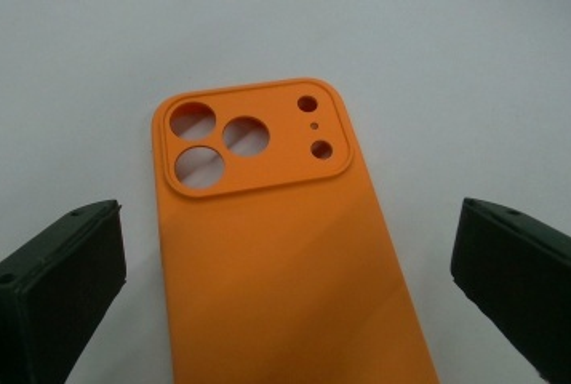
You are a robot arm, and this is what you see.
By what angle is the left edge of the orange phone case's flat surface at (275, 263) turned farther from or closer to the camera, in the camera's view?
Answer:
Closer by 6 deg
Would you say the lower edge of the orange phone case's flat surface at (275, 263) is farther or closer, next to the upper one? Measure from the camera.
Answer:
Closer
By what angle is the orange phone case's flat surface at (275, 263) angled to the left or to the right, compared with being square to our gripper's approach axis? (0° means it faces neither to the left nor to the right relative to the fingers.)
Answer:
Right by 3 deg
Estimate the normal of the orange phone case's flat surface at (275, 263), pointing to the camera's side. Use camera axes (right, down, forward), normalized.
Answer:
(0.13, -0.36, -0.92)
